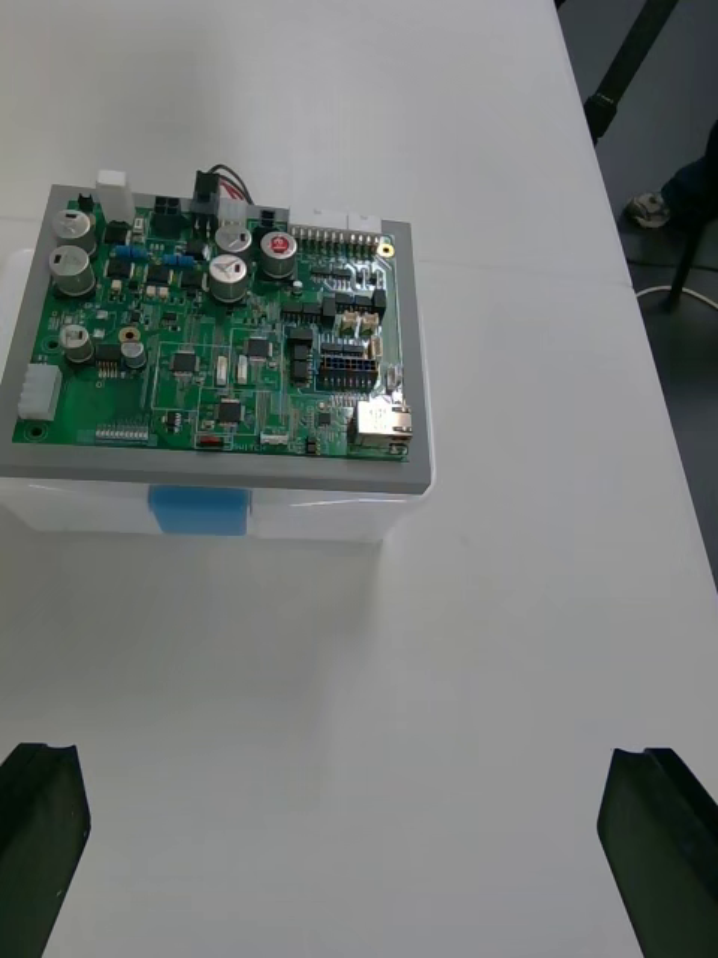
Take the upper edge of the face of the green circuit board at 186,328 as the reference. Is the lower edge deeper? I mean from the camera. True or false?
False.
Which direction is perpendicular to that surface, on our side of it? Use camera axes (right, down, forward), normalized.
x=0.16, y=-0.39, z=-0.91
